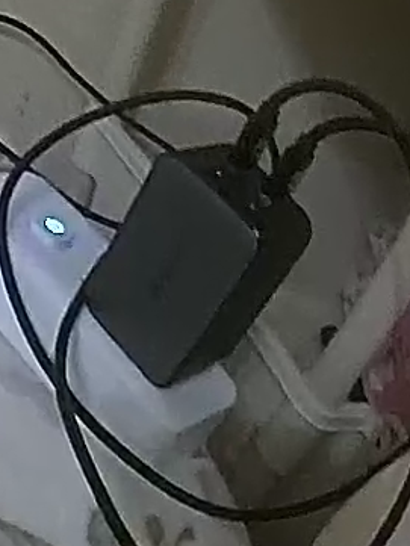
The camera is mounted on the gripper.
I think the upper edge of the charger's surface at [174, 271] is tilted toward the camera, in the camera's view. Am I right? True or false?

true

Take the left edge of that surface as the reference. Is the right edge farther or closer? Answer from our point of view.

closer

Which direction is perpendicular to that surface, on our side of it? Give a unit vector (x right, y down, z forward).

[-0.48, 0.22, -0.85]

